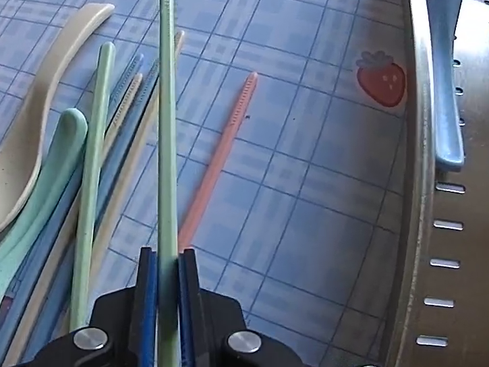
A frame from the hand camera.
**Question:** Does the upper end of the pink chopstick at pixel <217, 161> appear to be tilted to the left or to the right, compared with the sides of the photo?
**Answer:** right

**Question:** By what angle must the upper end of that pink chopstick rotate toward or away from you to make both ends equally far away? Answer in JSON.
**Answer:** {"turn": "toward", "degrees": 13}

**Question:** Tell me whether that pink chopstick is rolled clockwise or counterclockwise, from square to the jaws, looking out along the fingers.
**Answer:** CW

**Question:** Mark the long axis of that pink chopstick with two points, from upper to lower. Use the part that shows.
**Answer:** <254, 72> and <178, 250>

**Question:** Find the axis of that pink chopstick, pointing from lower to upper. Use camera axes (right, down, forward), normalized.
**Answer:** [0.37, -0.91, 0.19]

